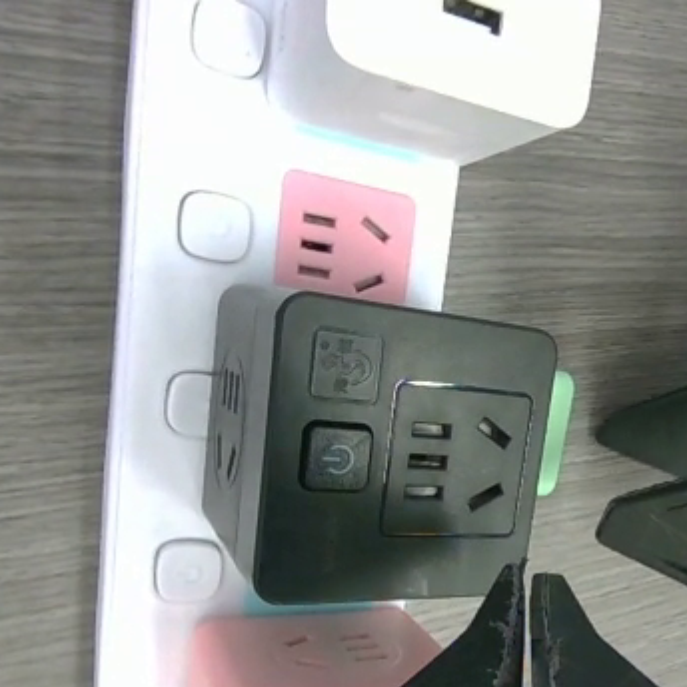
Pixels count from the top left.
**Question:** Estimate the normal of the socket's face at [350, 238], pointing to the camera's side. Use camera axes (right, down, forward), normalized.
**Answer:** [0.29, 0.08, -0.95]

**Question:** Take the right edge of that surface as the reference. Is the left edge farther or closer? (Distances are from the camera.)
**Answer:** closer

